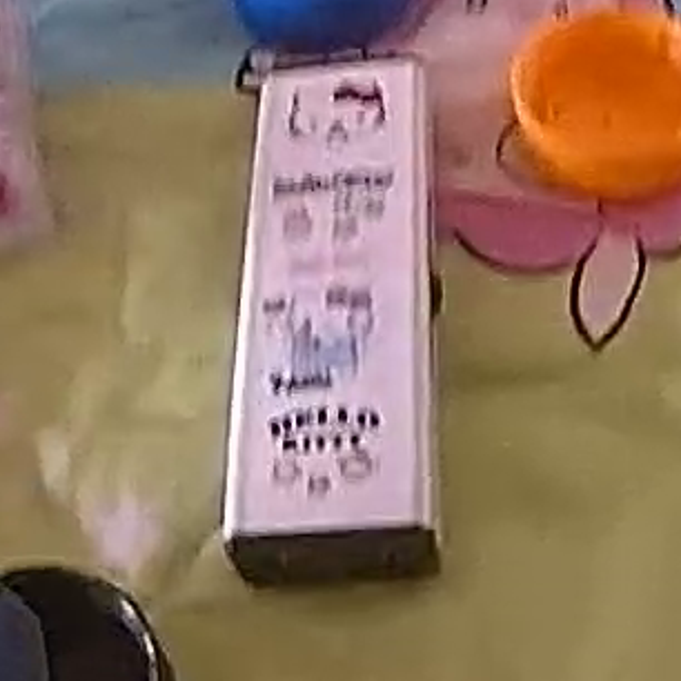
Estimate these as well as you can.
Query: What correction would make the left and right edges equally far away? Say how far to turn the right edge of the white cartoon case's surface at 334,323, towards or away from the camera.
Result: turn it 13° away from the camera
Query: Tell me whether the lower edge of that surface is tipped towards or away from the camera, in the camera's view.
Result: towards
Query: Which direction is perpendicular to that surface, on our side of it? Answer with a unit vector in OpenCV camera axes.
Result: x=-0.18, y=-0.57, z=-0.80
